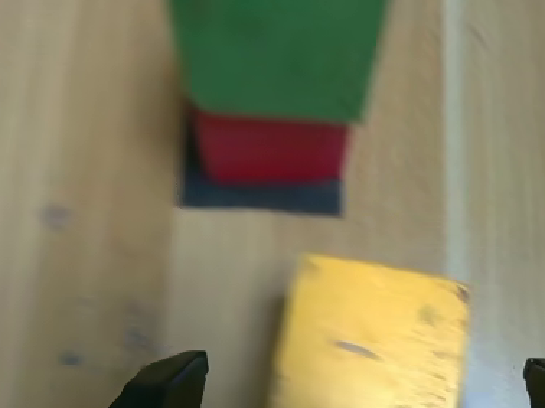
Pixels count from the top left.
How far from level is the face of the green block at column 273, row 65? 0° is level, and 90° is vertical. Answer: 88°
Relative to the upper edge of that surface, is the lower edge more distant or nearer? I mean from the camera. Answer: more distant
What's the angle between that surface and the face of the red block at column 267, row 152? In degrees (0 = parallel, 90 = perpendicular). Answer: 2°
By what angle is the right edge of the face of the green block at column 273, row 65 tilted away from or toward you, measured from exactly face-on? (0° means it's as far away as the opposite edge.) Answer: toward me by 2°
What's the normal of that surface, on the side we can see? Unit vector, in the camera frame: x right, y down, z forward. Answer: (-0.02, 0.86, -0.51)
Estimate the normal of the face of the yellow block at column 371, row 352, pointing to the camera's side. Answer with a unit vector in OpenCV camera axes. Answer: (-0.03, -0.47, -0.88)
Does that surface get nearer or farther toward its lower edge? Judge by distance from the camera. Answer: nearer
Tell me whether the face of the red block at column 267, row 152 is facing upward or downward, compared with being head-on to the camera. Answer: downward
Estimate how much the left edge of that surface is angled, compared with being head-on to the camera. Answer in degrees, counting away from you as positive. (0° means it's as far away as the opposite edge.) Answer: -1
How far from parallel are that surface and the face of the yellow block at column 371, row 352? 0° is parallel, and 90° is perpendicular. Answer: 87°
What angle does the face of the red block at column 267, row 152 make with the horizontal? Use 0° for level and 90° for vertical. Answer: 87°
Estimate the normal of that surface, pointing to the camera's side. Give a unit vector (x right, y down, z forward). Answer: (0.02, 0.86, -0.52)
